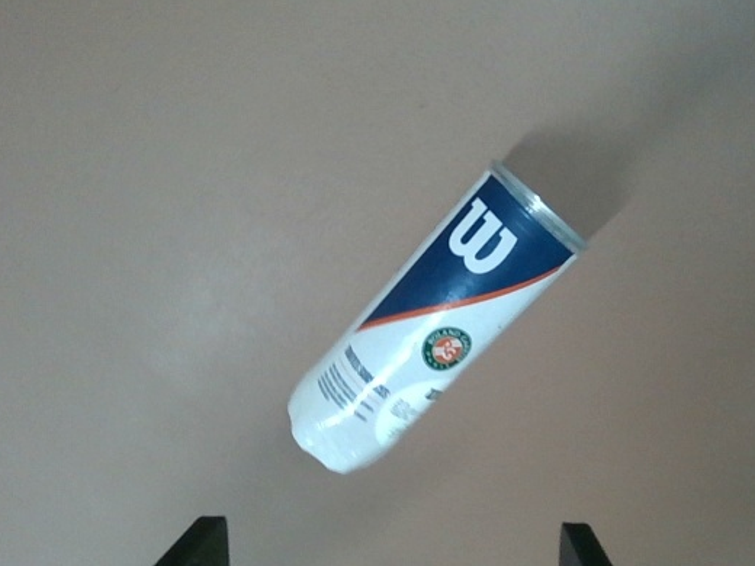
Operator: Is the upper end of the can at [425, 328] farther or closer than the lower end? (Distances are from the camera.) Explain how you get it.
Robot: Ends: upper [544, 202]; lower [308, 453]
Axis, lower to upper (right, down, forward): [0.62, -0.72, -0.31]
Result: Closer
